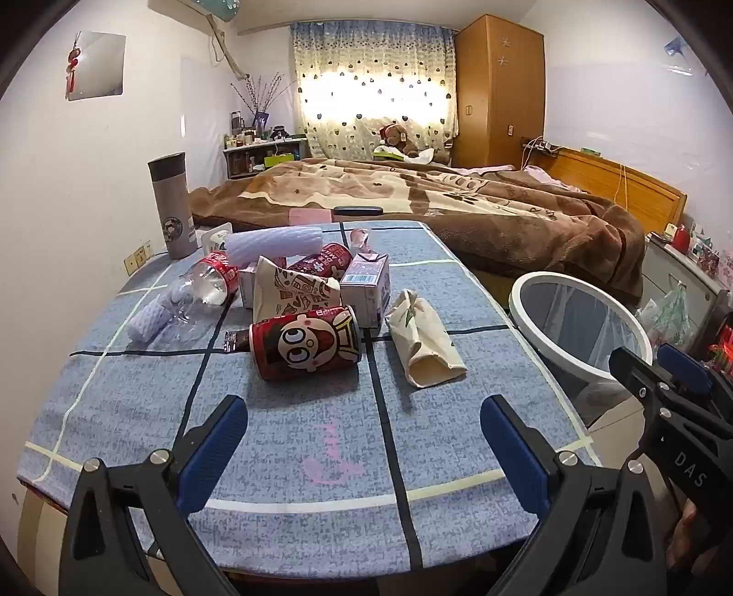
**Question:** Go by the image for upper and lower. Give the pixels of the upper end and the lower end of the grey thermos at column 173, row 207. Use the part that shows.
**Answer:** column 166, row 155 and column 185, row 257

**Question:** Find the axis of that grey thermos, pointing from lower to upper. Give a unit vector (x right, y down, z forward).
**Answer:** x=0.03, y=-0.84, z=-0.54

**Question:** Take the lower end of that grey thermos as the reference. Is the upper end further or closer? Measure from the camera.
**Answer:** Closer

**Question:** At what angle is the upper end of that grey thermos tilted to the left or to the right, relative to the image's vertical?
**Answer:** 10° left

